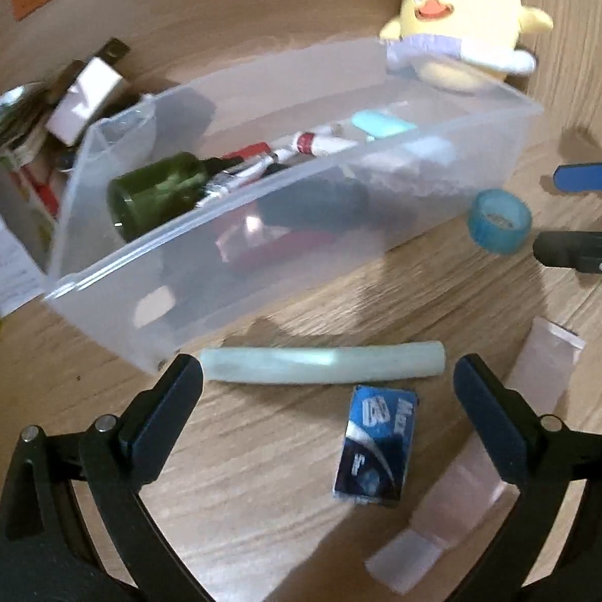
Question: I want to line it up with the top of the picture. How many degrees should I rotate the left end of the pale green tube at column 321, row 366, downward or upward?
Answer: turn it 2 degrees up

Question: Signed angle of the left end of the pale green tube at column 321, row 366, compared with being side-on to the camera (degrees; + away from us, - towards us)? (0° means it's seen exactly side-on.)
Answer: 6

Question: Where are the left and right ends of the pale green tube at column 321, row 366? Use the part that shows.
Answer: column 196, row 365 and column 445, row 357

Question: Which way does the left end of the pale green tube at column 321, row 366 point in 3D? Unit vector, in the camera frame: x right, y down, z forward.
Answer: (-0.99, 0.05, 0.15)

